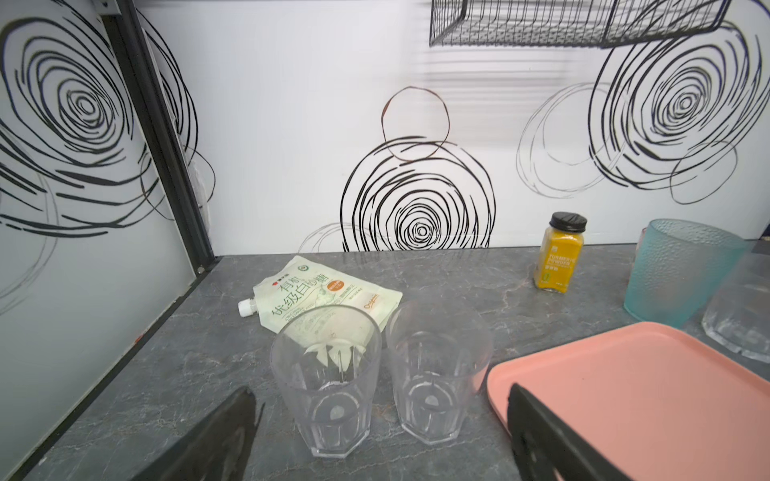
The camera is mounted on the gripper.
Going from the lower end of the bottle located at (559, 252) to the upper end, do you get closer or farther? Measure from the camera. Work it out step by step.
Ends: upper (570, 212); lower (548, 291)
Axis, lower to upper (right, down, forward): [0.00, -0.92, -0.40]
Result: closer

